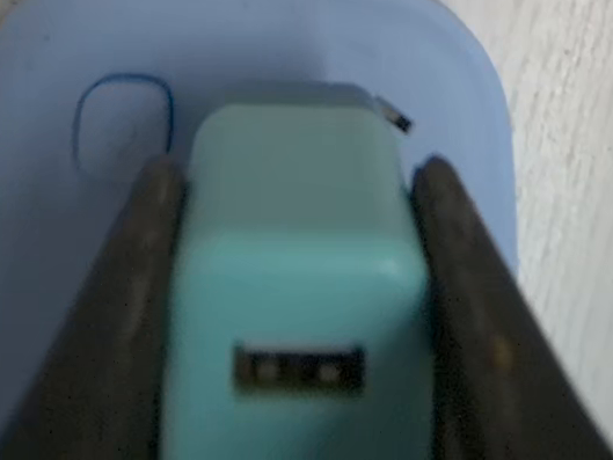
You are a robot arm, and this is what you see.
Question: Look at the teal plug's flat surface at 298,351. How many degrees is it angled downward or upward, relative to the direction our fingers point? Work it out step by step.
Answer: Normal (right, down, forward): [0.01, 0.44, -0.90]
Fingers: [-0.02, -0.84, 0.55]
Result: 31° up

